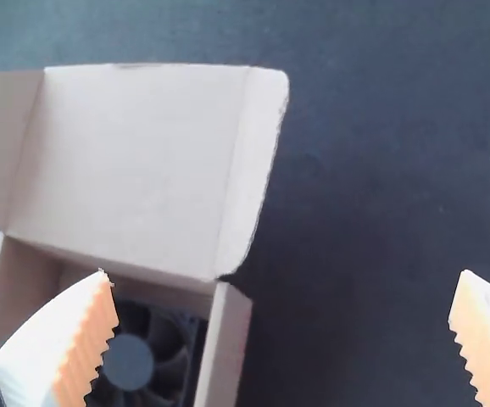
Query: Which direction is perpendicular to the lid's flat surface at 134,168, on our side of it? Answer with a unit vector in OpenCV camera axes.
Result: [-0.20, -0.17, -0.96]
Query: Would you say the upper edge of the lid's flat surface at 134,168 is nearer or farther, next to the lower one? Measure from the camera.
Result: farther
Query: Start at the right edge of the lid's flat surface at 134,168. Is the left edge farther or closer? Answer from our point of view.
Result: farther
